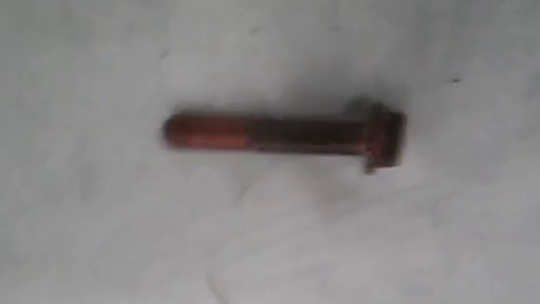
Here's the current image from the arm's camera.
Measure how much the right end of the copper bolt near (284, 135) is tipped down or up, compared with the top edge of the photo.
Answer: Down by 3°.
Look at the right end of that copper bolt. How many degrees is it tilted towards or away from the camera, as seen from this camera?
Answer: Towards by 12°.
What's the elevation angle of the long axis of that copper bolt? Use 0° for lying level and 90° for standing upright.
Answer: 2°.
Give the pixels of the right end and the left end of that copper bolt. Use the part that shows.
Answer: (403, 142) and (164, 128)
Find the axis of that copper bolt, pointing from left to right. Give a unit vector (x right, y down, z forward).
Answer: [0.97, 0.06, -0.22]
